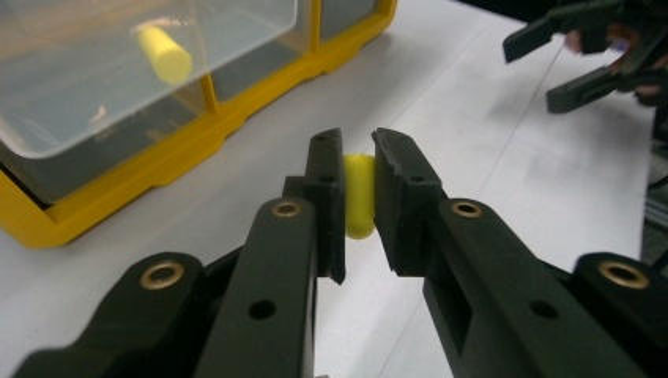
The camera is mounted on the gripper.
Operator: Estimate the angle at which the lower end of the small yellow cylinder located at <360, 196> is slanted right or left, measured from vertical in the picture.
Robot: 0°
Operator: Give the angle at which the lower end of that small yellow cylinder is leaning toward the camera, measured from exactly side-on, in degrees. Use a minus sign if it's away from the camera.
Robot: -1
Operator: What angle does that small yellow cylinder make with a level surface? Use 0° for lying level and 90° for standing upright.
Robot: 39°
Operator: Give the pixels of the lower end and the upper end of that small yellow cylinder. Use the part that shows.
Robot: <360, 238> and <360, 154>
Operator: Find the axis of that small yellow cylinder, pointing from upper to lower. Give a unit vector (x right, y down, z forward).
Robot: (0.00, 1.00, -0.01)
